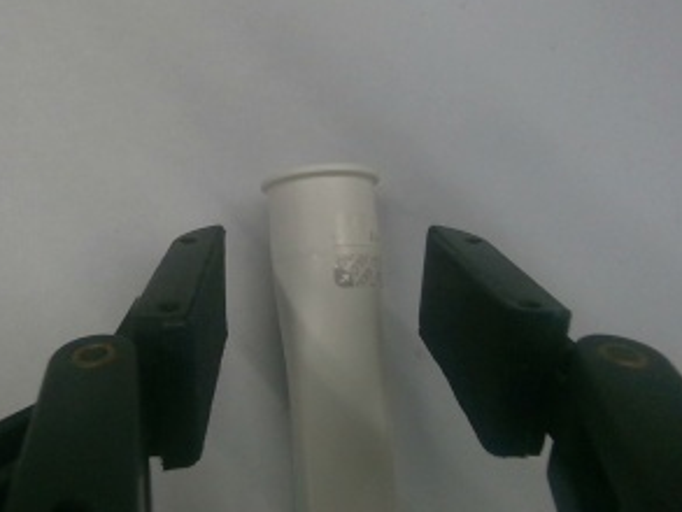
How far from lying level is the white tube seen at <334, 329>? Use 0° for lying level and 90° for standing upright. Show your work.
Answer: Ends: lower <350, 511>; upper <320, 166>
Axis, upper to lower (right, down, forward): (0.09, 1.00, -0.03)
Up: (0.21, -0.13, -0.97)
Result: 5 degrees
